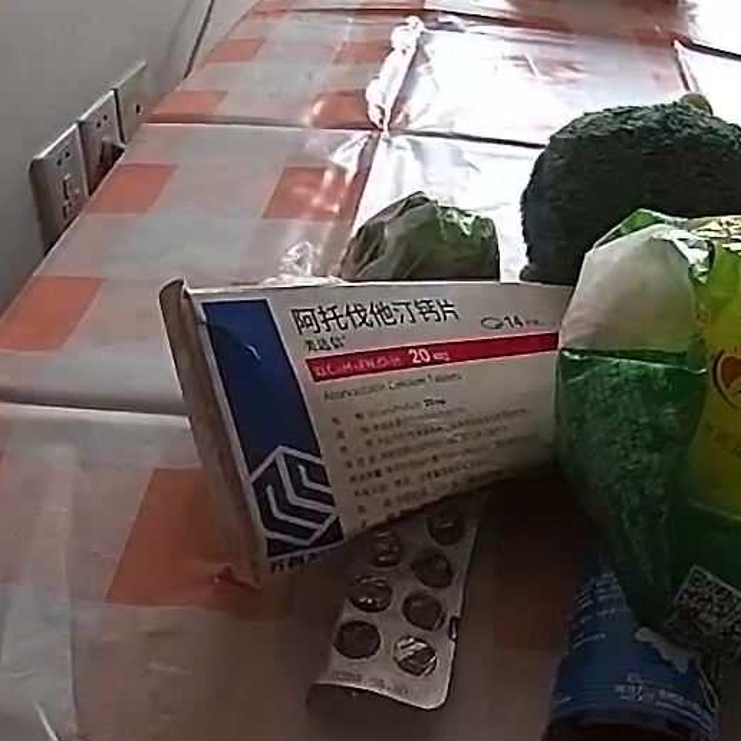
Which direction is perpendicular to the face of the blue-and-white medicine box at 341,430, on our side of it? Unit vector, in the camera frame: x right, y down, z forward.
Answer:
x=0.40, y=-0.38, z=-0.84
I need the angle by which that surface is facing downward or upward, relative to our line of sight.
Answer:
Upward by 20 deg
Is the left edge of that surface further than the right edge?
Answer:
Nope
